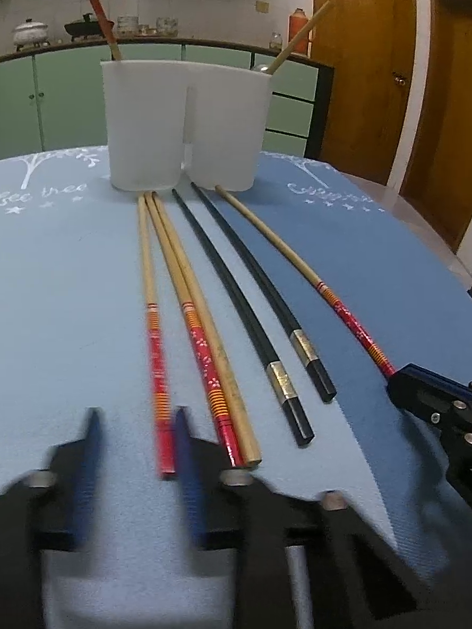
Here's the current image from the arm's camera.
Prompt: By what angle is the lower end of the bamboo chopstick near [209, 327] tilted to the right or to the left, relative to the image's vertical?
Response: Right by 20 degrees

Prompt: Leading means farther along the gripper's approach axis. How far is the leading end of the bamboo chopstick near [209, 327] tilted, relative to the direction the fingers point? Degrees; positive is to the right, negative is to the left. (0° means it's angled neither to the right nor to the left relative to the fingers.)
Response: -8

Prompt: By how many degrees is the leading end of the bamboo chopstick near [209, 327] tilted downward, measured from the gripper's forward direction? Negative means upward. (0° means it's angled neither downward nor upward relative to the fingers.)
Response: -32

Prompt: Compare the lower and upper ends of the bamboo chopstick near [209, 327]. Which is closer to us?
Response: Lower

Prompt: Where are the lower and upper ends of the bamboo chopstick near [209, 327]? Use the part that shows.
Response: [254, 465] and [153, 192]

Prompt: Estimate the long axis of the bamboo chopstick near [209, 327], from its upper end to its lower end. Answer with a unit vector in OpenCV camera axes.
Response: (0.32, 0.69, -0.65)

